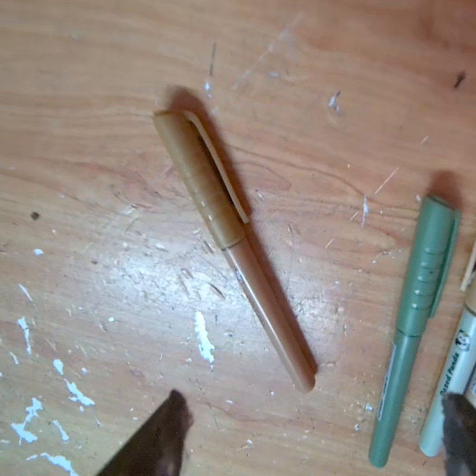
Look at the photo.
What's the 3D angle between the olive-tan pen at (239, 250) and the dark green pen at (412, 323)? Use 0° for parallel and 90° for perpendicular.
33°
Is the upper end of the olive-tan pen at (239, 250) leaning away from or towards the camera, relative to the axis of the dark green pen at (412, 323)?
away
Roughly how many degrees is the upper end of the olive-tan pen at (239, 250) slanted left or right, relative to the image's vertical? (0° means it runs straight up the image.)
27° left
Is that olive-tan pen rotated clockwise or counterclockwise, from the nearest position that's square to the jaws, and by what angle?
24° counterclockwise
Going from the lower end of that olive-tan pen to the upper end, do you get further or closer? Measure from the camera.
closer
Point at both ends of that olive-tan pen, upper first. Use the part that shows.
(166, 108) and (311, 389)
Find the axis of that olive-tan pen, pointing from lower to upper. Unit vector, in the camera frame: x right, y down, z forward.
[-0.46, -0.85, -0.25]
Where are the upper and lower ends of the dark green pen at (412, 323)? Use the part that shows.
(446, 199) and (373, 465)
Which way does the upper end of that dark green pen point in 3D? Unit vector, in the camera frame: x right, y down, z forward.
[0.06, -0.90, -0.44]
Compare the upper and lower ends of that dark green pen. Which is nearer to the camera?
upper
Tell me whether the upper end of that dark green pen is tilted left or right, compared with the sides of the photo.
right
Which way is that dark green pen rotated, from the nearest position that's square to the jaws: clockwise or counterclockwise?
clockwise
